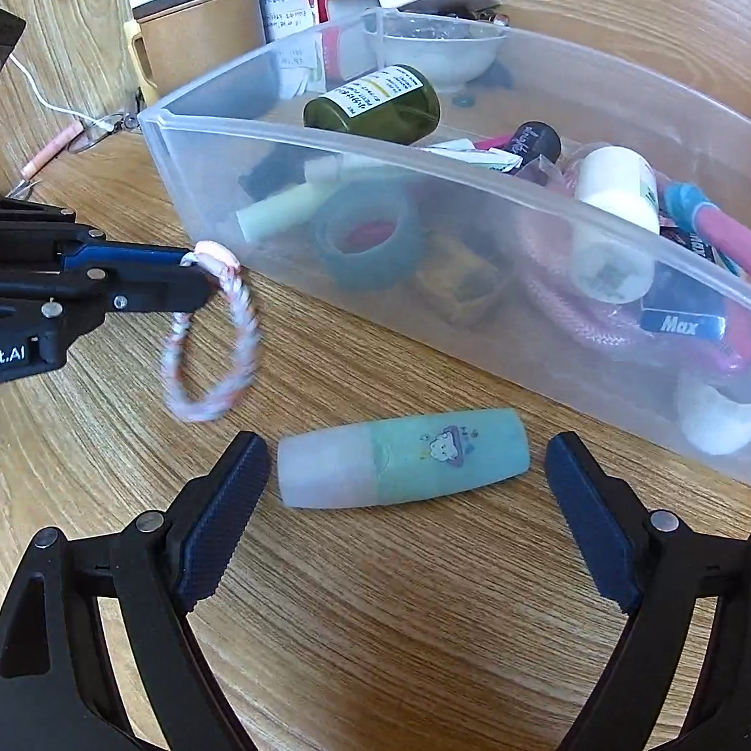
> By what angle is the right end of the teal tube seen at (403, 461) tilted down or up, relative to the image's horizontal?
8° up
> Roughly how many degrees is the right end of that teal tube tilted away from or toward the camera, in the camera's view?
2° away
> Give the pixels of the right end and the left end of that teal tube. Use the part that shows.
(528, 438) and (276, 475)
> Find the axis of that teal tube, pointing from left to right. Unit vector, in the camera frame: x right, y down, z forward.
x=0.99, y=-0.13, z=0.00
